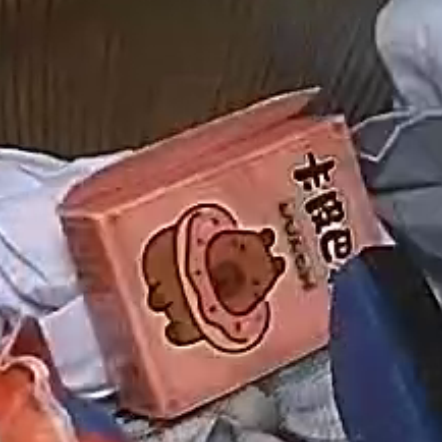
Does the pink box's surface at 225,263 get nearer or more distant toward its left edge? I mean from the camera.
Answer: Nearer.
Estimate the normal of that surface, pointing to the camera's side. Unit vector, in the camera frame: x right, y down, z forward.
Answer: x=0.39, y=-0.05, z=-0.92
